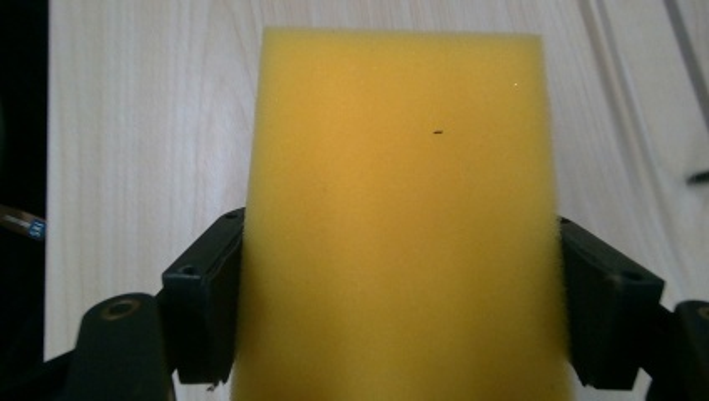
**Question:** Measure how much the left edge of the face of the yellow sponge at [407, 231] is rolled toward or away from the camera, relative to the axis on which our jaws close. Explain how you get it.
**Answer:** Normal (right, down, forward): [0.00, -0.17, -0.99]
Line between the fingertips: [1.00, 0.01, 0.01]
Result: 0°

